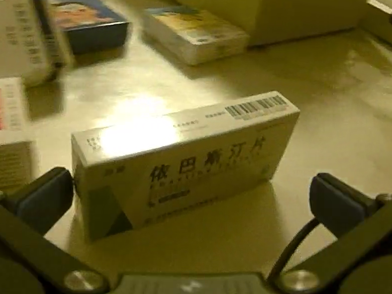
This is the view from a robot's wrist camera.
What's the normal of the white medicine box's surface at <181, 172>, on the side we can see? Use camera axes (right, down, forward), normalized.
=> (0.51, 0.61, -0.61)
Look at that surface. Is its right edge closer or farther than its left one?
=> Farther.
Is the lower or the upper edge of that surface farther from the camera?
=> The lower edge.
